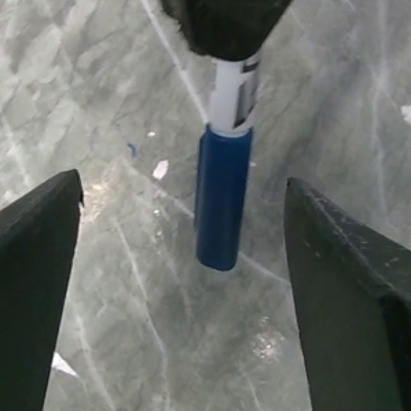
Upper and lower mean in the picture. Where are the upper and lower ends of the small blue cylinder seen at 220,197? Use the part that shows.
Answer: 226,127 and 214,269
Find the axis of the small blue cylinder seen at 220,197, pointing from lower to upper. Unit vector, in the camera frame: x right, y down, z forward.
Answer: (0.05, -0.76, -0.65)
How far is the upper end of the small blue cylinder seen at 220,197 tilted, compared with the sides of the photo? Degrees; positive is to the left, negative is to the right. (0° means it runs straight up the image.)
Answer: -5
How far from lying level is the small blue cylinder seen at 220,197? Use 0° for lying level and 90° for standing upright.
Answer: 38 degrees
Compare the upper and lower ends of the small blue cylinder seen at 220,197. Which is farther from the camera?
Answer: lower
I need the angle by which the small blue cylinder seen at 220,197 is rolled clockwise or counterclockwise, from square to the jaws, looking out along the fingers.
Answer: CW by 2 degrees
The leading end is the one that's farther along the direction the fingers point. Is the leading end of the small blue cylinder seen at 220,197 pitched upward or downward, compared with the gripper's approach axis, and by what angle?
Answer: up by 71 degrees
